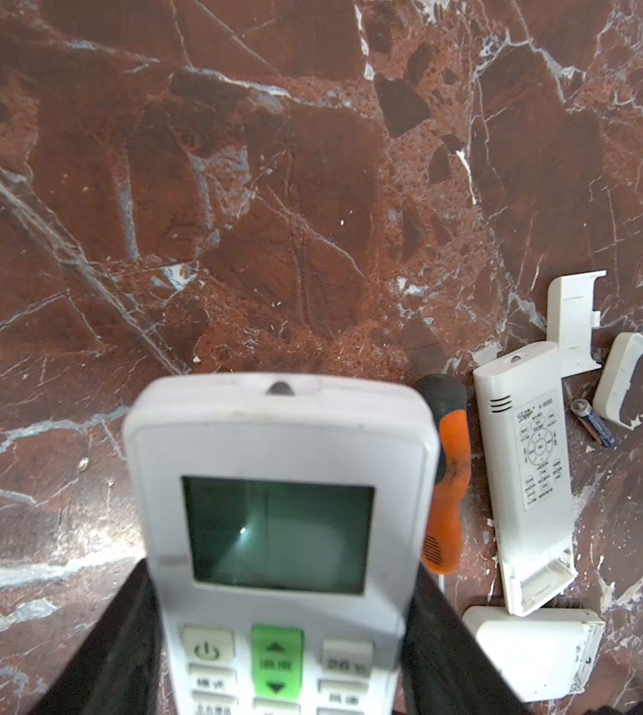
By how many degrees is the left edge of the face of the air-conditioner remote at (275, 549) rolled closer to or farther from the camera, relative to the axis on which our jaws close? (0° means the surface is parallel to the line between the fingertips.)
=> farther by 3°
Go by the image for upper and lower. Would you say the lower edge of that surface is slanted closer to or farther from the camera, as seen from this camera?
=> farther
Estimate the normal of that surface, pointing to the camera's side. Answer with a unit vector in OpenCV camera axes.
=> (0.03, 0.36, -0.93)
